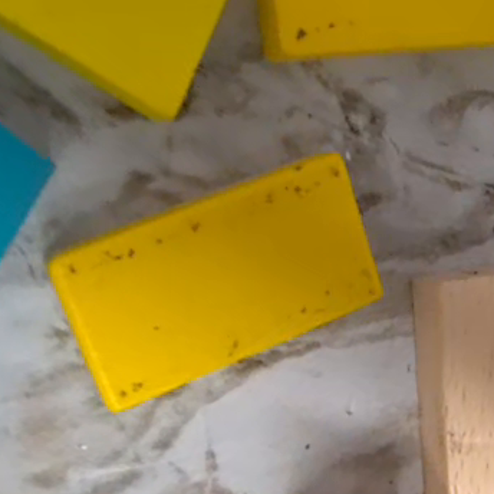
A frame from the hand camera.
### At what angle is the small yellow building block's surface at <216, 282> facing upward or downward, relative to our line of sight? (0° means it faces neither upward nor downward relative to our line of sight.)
4° down

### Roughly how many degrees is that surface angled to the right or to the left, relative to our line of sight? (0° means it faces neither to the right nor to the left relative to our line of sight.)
13° right

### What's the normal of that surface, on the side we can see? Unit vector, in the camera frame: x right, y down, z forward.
x=0.26, y=0.04, z=-0.97

